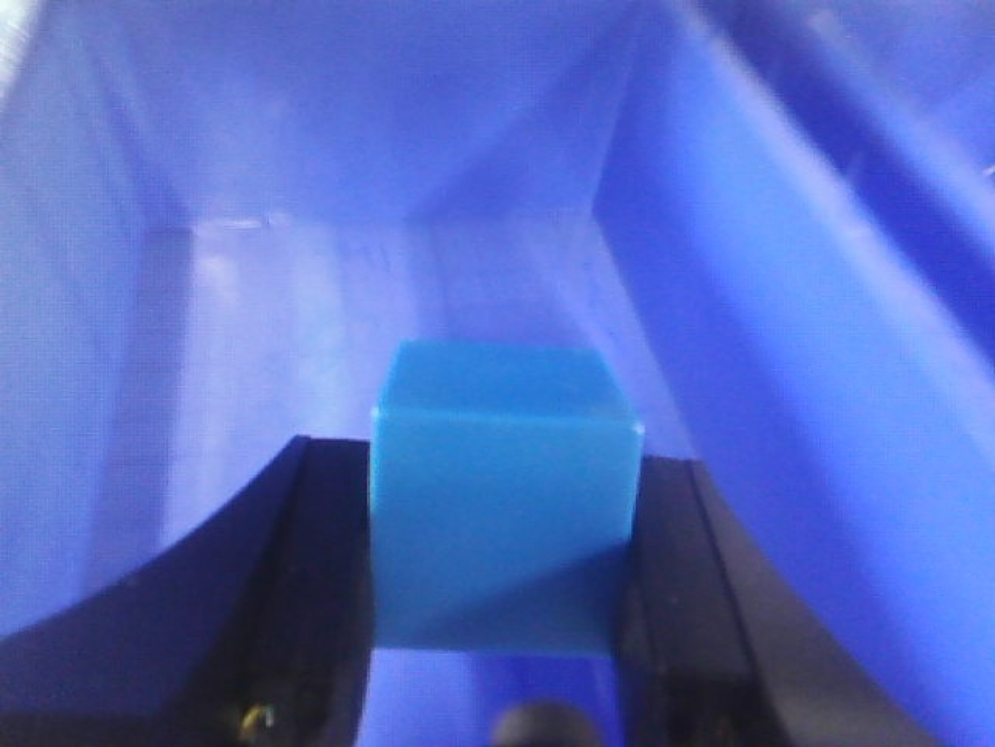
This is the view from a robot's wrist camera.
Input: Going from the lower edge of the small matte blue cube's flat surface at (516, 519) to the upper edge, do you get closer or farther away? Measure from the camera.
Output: closer
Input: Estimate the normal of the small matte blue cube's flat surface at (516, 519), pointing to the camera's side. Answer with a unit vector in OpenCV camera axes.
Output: [-0.01, 0.43, -0.90]
